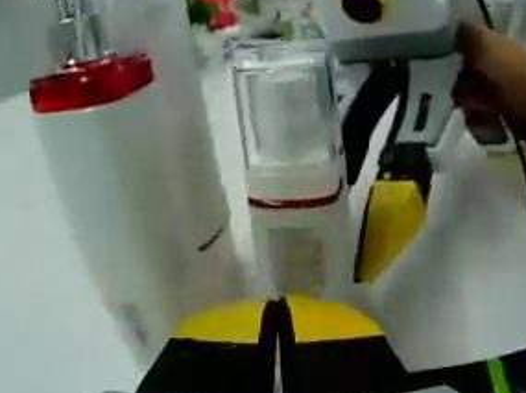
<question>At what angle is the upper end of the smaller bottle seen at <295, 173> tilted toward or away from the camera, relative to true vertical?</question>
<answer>8° away from the camera</answer>
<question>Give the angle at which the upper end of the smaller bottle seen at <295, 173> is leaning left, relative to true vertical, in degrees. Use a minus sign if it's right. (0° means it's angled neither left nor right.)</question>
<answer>0</answer>
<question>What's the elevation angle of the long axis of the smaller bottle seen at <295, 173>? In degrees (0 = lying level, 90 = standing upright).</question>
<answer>82°</answer>
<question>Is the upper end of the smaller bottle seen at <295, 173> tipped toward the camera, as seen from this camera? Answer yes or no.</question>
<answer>yes</answer>
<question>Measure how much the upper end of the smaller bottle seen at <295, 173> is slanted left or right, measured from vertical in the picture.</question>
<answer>7° left</answer>
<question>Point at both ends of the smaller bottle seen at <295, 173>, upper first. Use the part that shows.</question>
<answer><278, 42> and <309, 304></answer>
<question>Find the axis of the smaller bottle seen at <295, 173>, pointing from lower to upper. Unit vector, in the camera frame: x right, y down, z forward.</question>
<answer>(-0.13, -0.93, -0.35)</answer>
